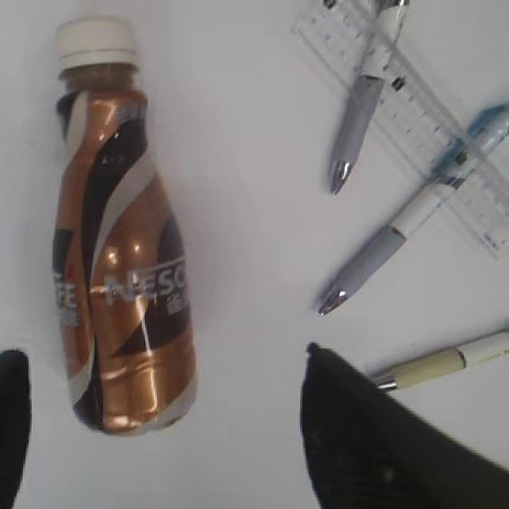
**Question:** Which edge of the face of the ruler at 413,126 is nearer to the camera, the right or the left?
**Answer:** Left.

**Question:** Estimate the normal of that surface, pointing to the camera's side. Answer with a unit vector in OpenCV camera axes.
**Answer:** [0.25, 0.29, -0.92]

